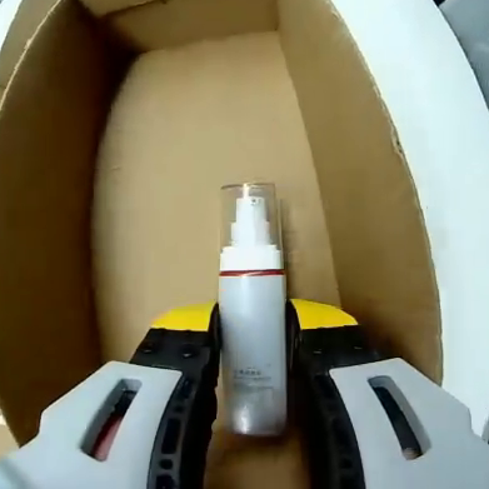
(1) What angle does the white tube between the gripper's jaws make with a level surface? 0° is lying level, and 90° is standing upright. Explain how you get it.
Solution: Ends: upper column 247, row 185; lower column 260, row 436
Axis, lower to upper (right, down, forward): x=-0.04, y=-0.98, z=0.20
Up: x=-0.05, y=-0.11, z=-0.99
Result: 5°
